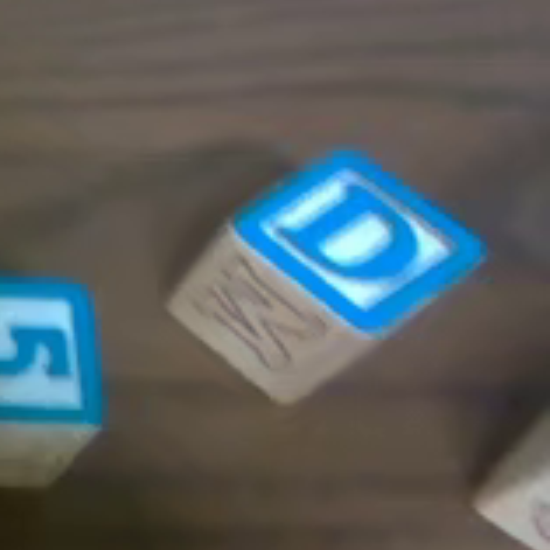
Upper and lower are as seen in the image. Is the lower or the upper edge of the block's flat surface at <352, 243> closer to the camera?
lower
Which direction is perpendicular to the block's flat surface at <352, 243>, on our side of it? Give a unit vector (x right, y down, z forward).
x=0.34, y=-0.57, z=-0.75
